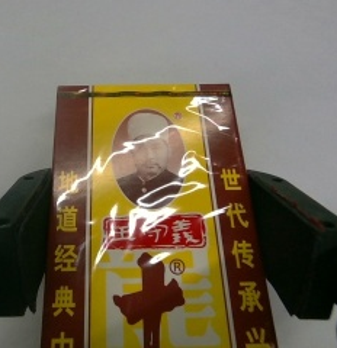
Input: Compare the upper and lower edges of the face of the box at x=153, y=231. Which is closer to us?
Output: lower
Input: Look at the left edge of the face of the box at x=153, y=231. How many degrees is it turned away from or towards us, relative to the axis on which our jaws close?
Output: 0°
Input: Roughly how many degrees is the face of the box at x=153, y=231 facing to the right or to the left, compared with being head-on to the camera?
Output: right by 6°
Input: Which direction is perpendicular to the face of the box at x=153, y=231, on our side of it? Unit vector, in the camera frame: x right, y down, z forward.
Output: [0.14, -0.41, -0.90]
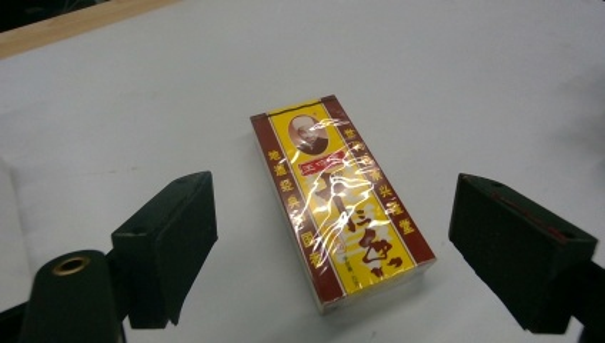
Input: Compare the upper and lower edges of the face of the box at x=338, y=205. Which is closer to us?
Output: lower
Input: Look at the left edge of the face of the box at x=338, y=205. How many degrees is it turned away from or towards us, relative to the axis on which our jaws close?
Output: 0°
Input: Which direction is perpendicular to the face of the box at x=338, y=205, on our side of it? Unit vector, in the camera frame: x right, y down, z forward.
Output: [0.00, -0.55, -0.83]
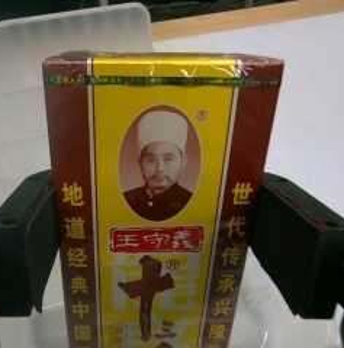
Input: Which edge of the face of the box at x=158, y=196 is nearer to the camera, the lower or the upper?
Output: upper
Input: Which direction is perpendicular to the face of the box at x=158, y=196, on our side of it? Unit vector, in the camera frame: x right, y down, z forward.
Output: [0.16, 0.35, -0.92]
